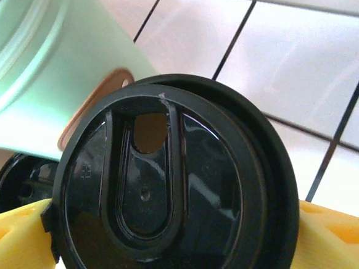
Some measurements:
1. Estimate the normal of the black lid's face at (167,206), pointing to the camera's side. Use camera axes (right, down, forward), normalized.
x=-0.33, y=-0.16, z=-0.93
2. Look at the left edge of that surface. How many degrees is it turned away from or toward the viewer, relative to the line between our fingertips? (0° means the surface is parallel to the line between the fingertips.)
away from the viewer by 22°
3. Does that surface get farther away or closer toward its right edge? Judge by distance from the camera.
closer
